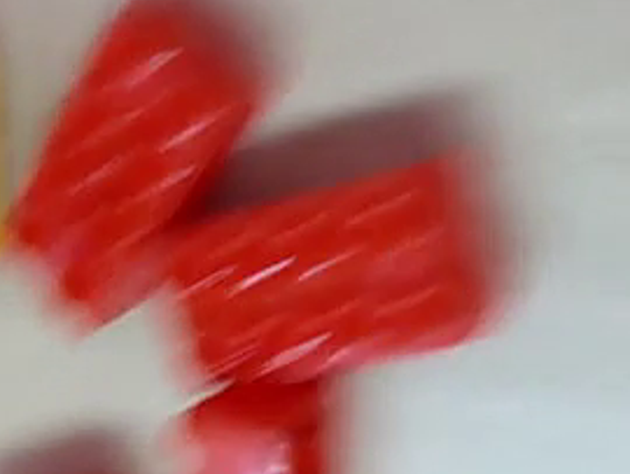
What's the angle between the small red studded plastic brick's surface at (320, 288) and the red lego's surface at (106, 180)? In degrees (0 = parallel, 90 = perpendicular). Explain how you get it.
Normal (right, down, forward): (-0.47, 0.18, -0.86)
Other normal: (-0.45, 0.23, -0.86)
Result: 3°

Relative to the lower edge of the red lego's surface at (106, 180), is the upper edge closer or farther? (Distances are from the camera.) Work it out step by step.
Normal (right, down, forward): (-0.45, 0.23, -0.86)
Result: Closer

